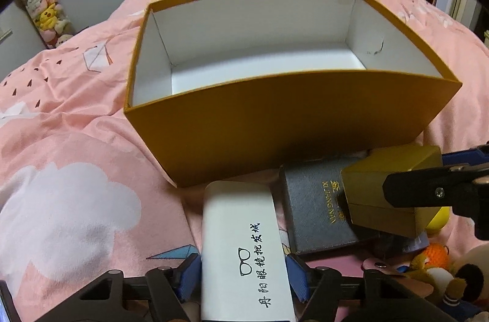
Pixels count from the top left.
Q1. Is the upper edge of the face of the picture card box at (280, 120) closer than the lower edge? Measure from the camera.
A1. yep

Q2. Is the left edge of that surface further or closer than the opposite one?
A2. closer

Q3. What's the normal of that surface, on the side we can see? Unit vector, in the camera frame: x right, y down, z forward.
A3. (0.21, 0.83, -0.52)

